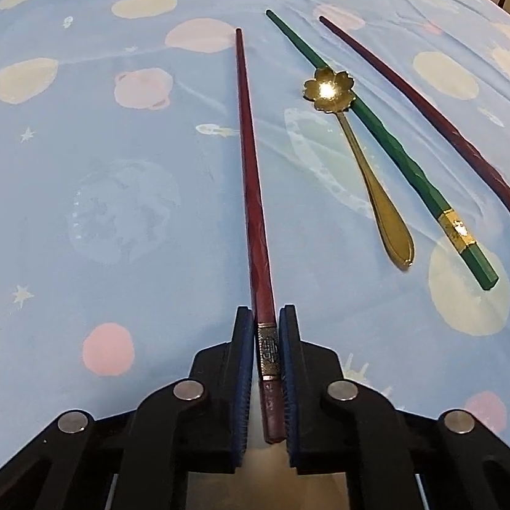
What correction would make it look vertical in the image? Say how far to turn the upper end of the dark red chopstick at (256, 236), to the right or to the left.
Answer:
turn it right by 5°
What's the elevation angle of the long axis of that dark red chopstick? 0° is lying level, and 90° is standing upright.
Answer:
1°
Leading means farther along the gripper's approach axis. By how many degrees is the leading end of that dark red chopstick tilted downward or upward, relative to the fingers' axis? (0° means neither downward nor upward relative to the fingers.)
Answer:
up by 40°
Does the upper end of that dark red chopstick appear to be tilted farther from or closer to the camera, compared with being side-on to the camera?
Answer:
farther
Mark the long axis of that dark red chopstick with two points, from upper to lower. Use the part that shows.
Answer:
(238, 29) and (277, 442)
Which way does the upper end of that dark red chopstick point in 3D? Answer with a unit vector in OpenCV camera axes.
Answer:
(-0.08, -0.87, 0.48)
